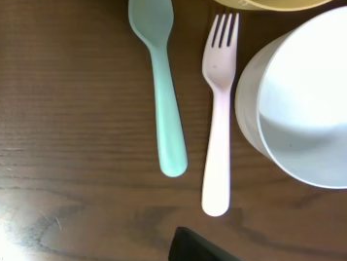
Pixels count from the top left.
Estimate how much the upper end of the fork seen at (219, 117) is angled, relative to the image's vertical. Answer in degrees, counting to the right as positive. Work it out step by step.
Ends: upper (223, 14); lower (215, 216)
Result: 2
